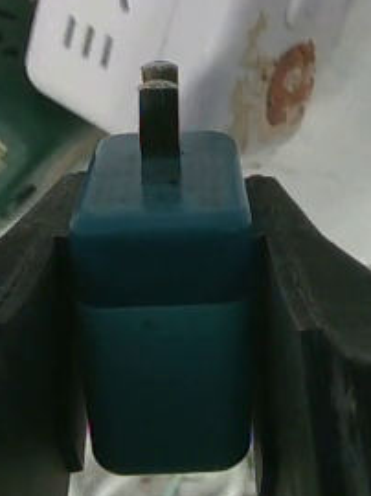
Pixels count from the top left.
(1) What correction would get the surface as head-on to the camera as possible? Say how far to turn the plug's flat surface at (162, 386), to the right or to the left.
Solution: Turn it right by 1 deg.
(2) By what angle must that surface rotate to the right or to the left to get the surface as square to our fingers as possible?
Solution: Turn it left by 2 deg.
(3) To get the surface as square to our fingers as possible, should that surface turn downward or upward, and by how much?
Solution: Turn it down by 35 deg.
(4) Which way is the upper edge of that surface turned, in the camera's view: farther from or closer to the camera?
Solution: Closer.
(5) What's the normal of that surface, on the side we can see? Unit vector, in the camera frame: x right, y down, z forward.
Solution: (0.01, 0.45, -0.89)
